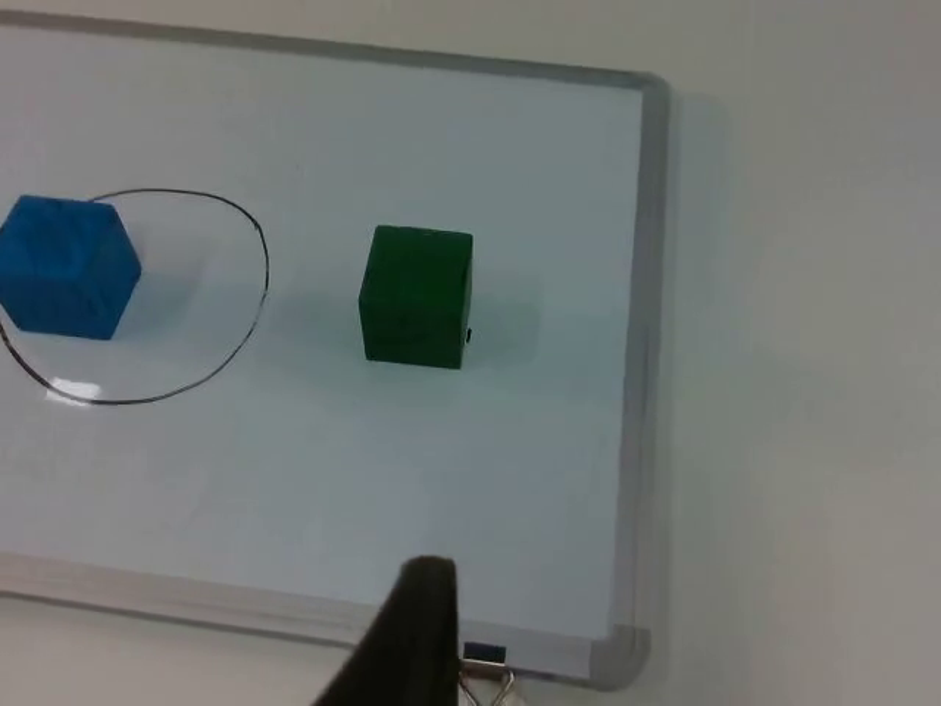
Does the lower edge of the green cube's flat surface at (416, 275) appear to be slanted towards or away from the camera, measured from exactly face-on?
Towards the camera.
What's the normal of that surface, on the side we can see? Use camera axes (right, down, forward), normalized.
x=0.01, y=-0.56, z=-0.83
